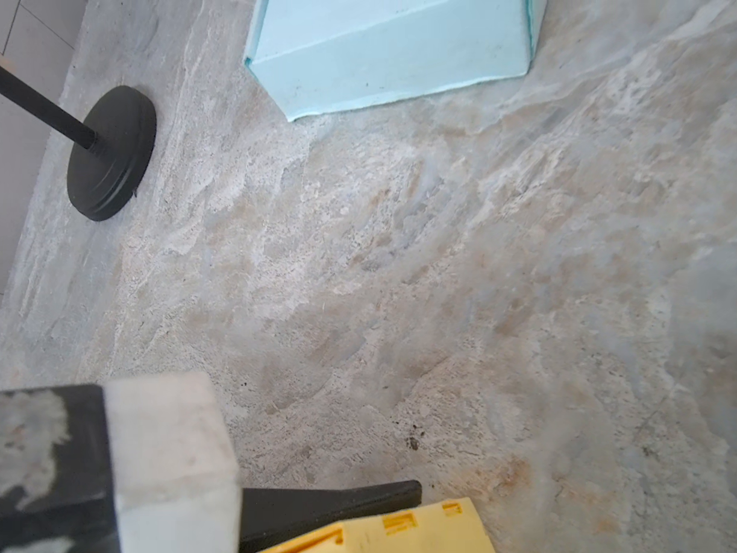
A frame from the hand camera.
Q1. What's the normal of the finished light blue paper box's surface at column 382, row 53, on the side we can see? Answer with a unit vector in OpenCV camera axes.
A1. (-0.26, 0.90, -0.35)

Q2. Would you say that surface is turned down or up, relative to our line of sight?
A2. down

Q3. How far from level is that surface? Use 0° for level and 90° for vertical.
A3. 87 deg

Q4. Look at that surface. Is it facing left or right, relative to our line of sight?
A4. left

